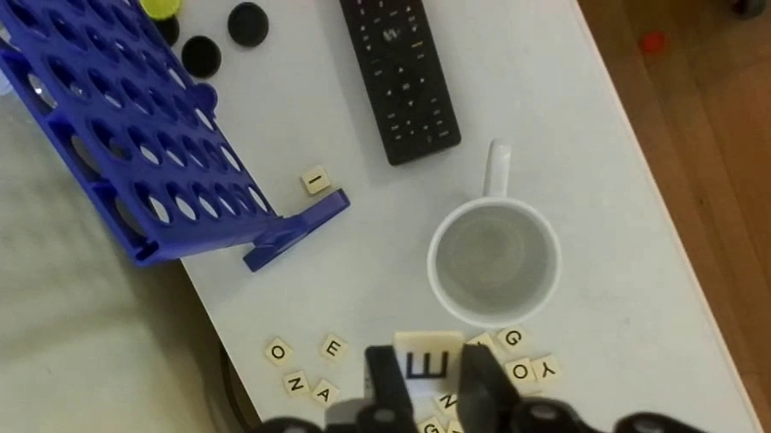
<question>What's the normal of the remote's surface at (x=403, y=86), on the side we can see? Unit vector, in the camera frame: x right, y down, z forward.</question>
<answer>(-0.13, 0.11, -0.98)</answer>
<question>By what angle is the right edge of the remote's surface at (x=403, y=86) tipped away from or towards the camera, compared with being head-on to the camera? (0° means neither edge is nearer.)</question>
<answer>towards by 6°</answer>
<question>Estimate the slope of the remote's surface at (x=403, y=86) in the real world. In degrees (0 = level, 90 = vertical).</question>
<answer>4°</answer>
